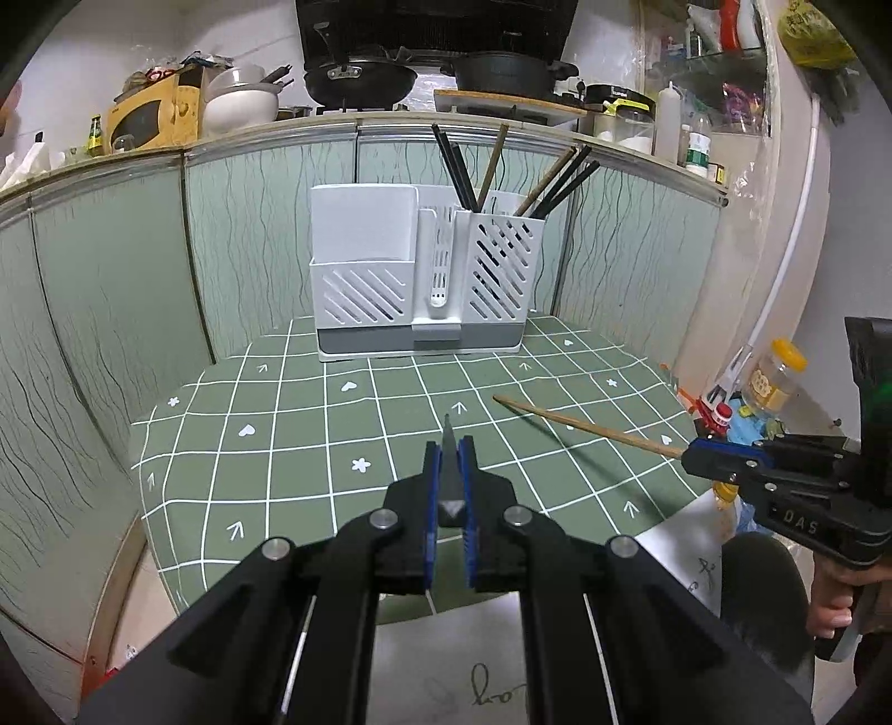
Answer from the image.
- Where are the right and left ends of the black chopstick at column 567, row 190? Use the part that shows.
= column 599, row 162 and column 535, row 218
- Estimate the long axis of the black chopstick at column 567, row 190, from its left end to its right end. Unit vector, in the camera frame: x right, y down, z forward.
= [0.61, -0.50, -0.62]
